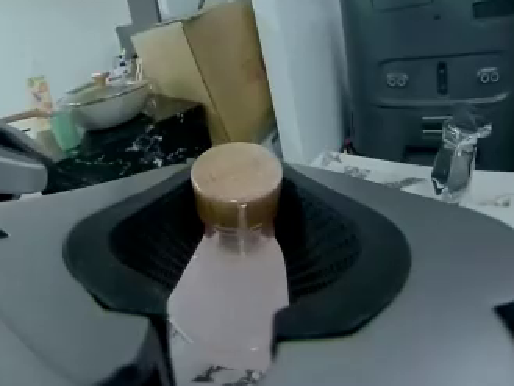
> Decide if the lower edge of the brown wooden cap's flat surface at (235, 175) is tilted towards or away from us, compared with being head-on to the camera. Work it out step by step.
Normal (right, down, forward): (0.02, -0.52, -0.85)
Result: Towards
